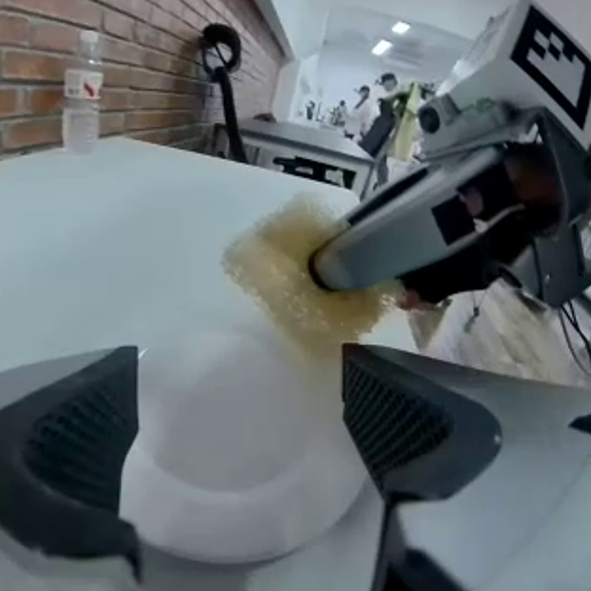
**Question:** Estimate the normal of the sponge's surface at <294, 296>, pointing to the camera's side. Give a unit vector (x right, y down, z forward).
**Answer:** (0.37, 0.03, -0.93)

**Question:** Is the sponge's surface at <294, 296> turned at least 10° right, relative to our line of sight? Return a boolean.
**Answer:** true

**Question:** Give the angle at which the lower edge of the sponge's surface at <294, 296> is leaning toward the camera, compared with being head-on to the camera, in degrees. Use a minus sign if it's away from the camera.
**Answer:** -2

